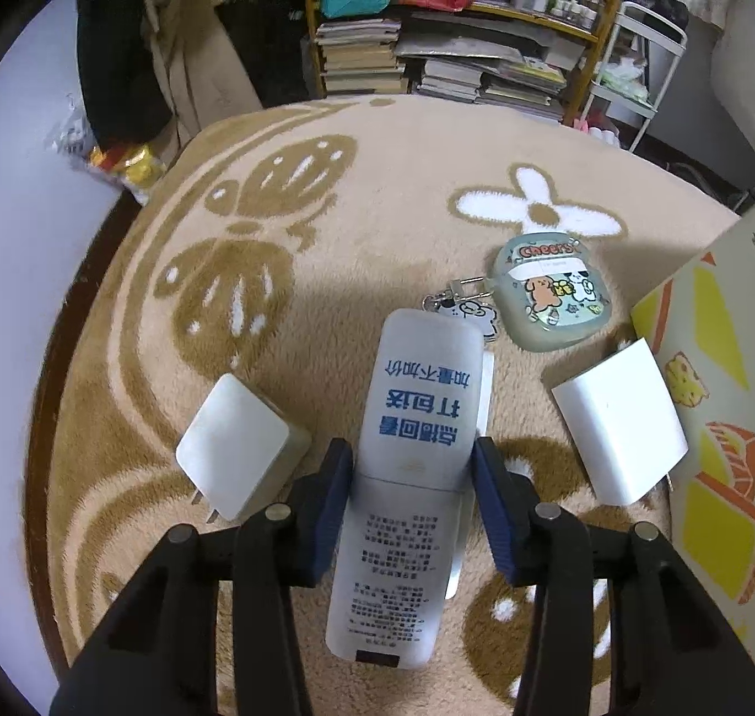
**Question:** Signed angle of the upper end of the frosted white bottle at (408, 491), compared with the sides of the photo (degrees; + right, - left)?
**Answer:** 7

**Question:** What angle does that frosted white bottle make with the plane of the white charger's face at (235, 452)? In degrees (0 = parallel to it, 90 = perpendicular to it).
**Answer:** 1°

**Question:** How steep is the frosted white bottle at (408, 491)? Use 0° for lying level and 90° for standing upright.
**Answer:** 2°

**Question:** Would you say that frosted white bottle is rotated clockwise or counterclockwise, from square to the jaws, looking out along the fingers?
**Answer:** Clockwise

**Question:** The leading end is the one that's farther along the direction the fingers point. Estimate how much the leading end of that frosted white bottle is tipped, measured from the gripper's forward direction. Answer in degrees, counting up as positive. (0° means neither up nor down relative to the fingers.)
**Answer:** 57

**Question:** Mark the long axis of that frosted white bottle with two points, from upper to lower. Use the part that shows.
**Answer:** (430, 310) and (384, 667)

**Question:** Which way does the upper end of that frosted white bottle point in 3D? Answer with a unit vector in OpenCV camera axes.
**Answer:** x=0.15, y=-0.95, z=0.29

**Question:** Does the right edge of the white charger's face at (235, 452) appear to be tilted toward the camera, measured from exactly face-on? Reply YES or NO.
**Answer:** YES

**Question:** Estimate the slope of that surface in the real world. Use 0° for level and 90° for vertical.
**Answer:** 5°

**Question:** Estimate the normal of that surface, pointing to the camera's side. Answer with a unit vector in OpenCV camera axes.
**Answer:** x=-0.20, y=-0.33, z=-0.92

